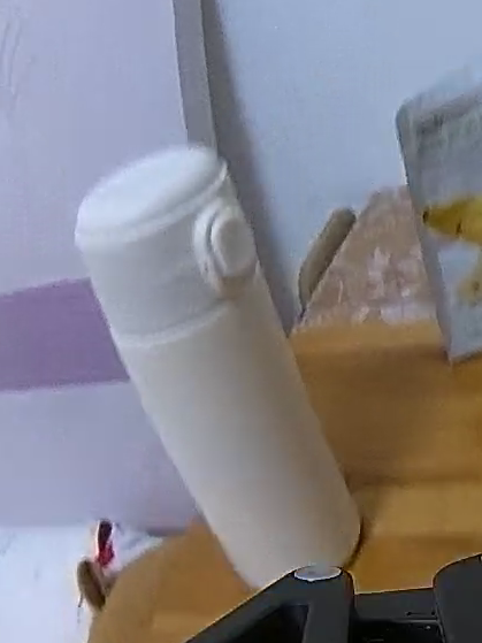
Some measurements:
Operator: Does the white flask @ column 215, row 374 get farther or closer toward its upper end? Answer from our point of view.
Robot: closer
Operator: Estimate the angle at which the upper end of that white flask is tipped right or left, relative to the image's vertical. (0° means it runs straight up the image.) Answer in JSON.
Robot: {"direction": "left", "degrees": 23}
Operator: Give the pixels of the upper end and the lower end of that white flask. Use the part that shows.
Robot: column 139, row 159 and column 315, row 580
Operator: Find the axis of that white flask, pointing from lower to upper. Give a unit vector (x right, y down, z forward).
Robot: [-0.32, -0.82, -0.47]
